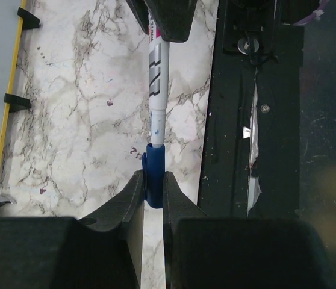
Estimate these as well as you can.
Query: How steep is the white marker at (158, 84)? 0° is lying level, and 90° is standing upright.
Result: 39 degrees.
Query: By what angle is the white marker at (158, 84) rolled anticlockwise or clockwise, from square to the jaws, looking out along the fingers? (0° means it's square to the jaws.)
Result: 2 degrees clockwise.
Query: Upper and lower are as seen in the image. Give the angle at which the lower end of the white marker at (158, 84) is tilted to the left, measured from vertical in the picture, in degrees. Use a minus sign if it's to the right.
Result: 1
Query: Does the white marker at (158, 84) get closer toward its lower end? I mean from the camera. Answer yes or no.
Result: No.
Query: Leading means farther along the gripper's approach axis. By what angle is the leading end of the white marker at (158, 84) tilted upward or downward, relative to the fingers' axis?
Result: 67 degrees up.
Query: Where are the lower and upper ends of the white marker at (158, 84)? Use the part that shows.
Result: (157, 147) and (159, 13)
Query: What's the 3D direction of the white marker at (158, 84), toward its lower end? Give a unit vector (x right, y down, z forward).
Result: x=-0.03, y=0.90, z=0.44
